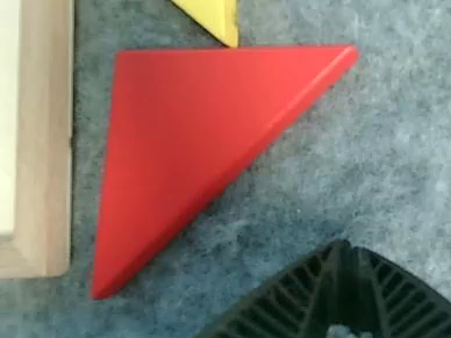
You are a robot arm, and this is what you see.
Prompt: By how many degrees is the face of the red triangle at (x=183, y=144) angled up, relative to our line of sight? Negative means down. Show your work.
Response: Normal (right, down, forward): [-0.50, -0.07, -0.87]
Result: 8

